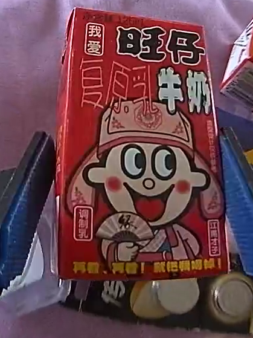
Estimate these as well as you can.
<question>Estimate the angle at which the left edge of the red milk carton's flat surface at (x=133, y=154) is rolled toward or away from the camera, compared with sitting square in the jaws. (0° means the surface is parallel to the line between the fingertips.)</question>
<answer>toward the camera by 9°</answer>
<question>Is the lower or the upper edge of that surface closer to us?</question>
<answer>the lower edge</answer>
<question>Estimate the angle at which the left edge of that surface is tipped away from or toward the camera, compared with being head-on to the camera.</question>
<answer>toward the camera by 10°</answer>
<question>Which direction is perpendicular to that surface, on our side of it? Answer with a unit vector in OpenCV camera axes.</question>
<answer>x=0.15, y=-0.21, z=-0.97</answer>
